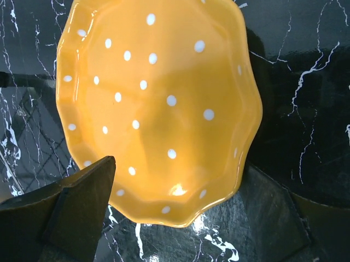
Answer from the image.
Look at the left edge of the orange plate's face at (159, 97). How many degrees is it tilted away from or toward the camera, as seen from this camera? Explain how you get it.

Normal (right, down, forward): [-0.51, 0.15, -0.85]
Result: 34° away from the camera

